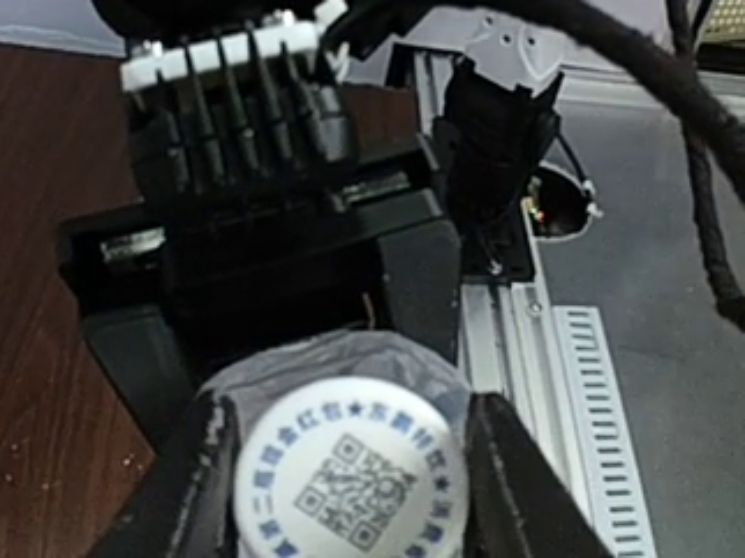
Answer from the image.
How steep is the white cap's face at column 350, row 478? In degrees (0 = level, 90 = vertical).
25 degrees

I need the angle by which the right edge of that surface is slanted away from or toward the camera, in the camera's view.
4 degrees away

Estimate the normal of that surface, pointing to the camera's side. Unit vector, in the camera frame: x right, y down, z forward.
[0.09, -0.24, -0.97]

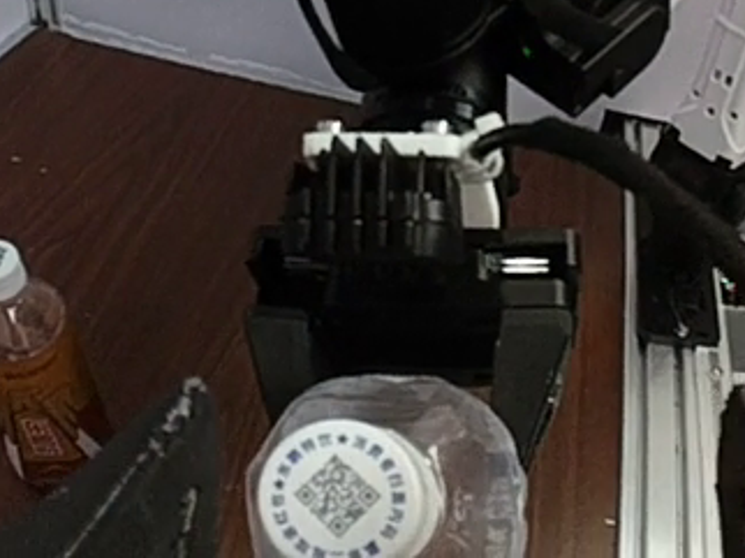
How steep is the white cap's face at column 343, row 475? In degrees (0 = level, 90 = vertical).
26 degrees

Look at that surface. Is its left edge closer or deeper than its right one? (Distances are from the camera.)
deeper

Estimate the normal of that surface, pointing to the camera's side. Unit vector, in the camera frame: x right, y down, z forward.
[-0.23, -0.37, -0.90]

